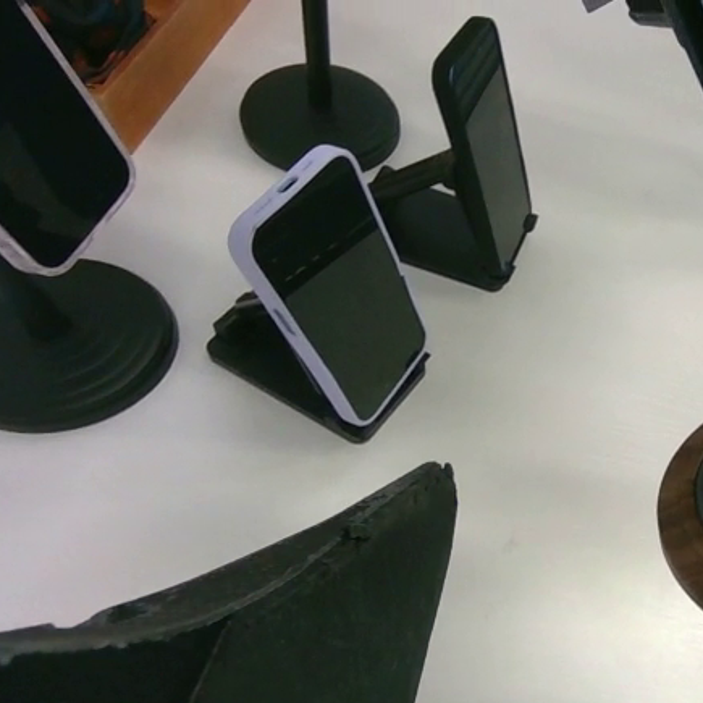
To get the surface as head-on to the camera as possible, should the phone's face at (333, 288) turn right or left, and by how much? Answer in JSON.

{"turn": "left", "degrees": 50}

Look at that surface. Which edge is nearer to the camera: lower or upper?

The upper edge

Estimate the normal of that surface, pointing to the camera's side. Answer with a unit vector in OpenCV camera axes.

x=0.76, y=0.28, z=-0.58

